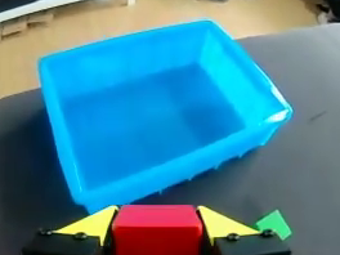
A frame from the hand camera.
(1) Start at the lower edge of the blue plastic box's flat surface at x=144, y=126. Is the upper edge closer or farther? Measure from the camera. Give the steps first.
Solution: Normal (right, down, forward): x=0.14, y=-0.54, z=-0.83
Result: Farther.
